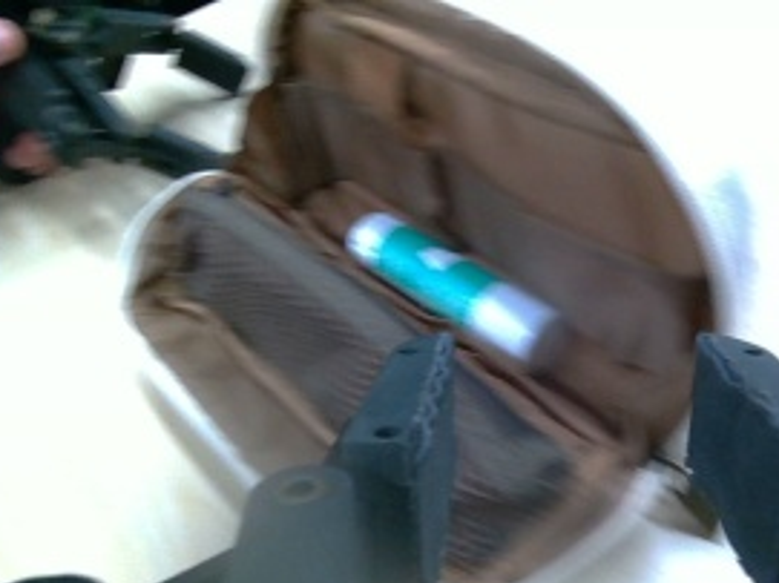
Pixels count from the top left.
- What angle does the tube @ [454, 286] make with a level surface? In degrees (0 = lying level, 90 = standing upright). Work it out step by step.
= Ends: right [552, 343]; left [350, 227]
Axis, left to right (right, down, forward): [0.65, 0.40, -0.65]
Up: [-0.27, -0.66, -0.70]
Result: 0 degrees
